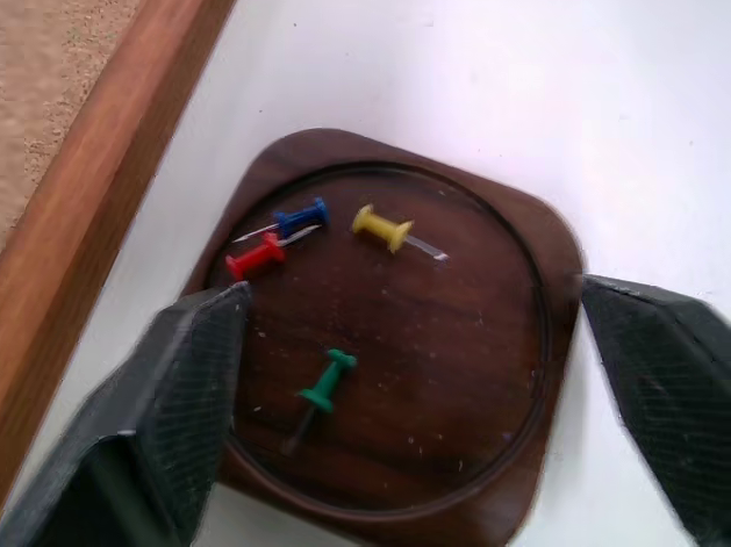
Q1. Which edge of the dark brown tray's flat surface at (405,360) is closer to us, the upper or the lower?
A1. the lower edge

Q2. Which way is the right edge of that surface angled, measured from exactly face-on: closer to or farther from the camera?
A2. farther from the camera

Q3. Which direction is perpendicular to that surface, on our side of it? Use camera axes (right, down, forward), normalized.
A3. (0.07, -0.33, -0.94)

